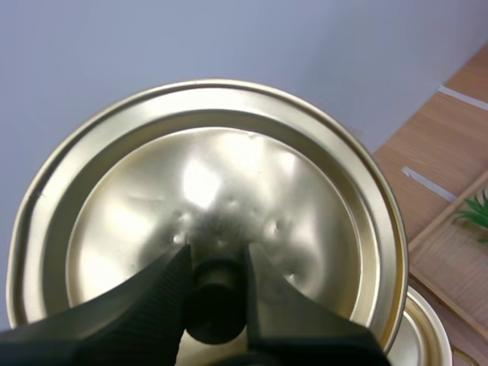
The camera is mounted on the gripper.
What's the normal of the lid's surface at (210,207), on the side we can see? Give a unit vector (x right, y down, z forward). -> [0.03, 0.00, -1.00]
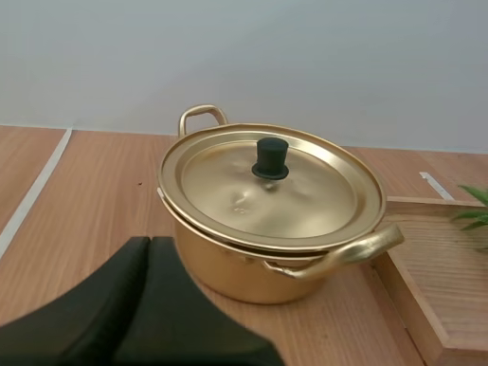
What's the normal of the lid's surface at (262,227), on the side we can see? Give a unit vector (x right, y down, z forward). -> [0.12, -0.82, -0.56]
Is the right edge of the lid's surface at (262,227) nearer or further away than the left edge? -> Further away.
